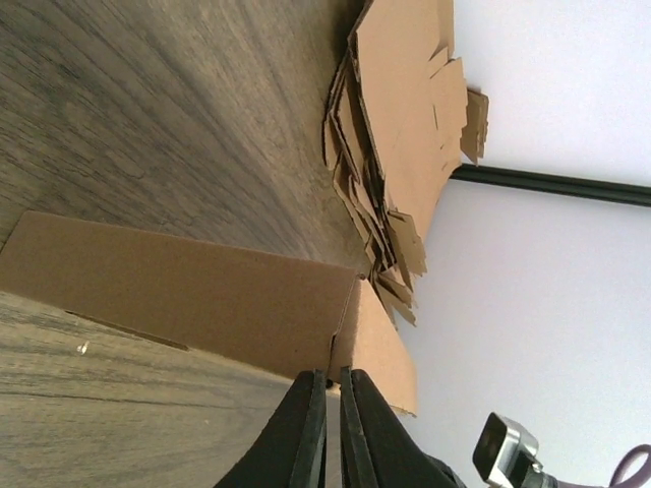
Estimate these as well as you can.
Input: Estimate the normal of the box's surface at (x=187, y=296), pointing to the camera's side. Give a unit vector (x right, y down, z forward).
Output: (-0.27, -0.41, -0.87)
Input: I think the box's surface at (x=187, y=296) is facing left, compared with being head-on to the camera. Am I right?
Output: yep
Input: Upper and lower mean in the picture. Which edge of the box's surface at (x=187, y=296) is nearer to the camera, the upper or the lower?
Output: the lower edge
